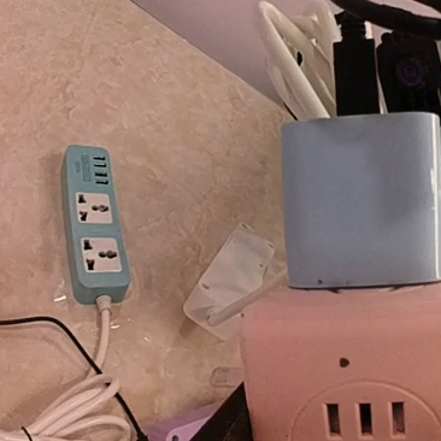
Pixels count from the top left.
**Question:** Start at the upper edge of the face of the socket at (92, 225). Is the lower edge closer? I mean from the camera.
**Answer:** Yes

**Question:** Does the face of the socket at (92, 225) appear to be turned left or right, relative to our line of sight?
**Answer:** Right

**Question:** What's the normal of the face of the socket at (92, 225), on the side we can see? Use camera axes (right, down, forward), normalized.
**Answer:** x=0.39, y=-0.59, z=-0.71

